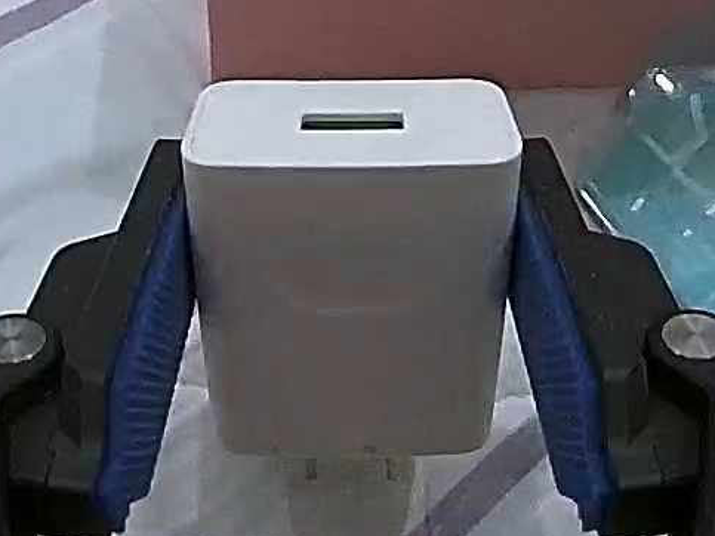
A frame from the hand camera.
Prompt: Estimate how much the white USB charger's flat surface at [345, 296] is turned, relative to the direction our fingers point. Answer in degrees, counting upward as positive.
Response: -1

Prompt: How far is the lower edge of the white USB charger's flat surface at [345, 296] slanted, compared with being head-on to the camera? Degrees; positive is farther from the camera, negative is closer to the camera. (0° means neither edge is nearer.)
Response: 39

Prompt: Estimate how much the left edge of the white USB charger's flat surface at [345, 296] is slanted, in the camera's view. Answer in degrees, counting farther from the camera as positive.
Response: -1

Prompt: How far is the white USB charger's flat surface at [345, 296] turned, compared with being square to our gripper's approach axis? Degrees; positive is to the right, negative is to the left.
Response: 0

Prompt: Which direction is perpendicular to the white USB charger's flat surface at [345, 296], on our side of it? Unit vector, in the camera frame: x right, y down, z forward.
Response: [0.02, 0.61, -0.79]

